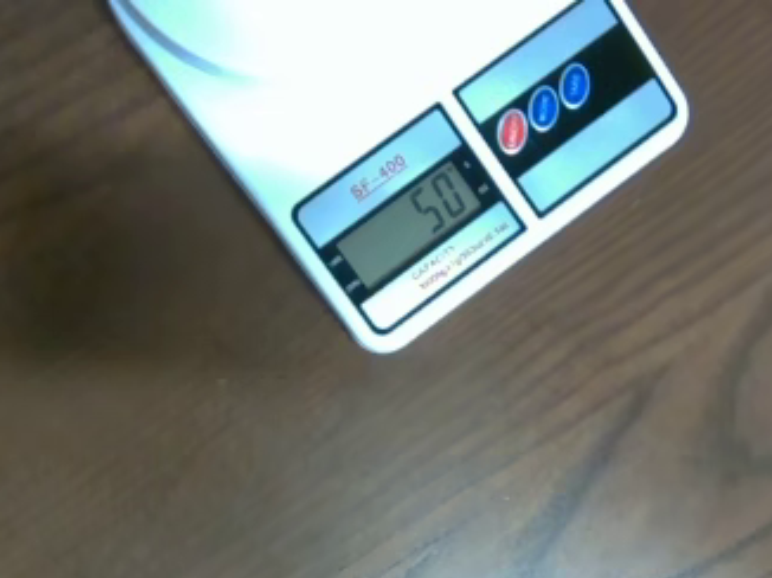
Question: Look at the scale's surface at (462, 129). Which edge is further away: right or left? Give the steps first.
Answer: Normal (right, down, forward): x=0.16, y=-0.13, z=-0.98
Result: the right edge

